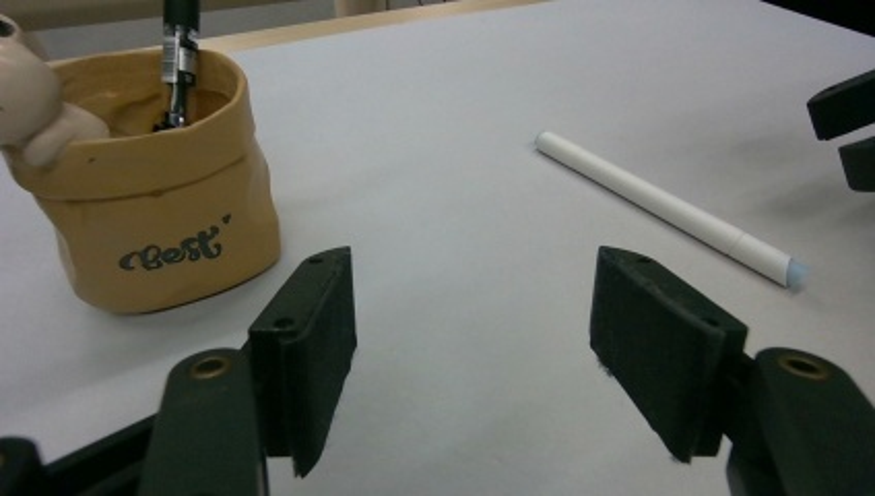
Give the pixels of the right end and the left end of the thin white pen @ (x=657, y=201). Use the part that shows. (x=804, y=280) and (x=537, y=137)
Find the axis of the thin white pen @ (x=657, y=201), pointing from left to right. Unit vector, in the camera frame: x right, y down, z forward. x=0.65, y=0.54, z=-0.53
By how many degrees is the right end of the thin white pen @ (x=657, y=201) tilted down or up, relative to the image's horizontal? Down by 28°
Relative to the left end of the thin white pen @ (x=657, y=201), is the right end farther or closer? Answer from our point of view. Closer
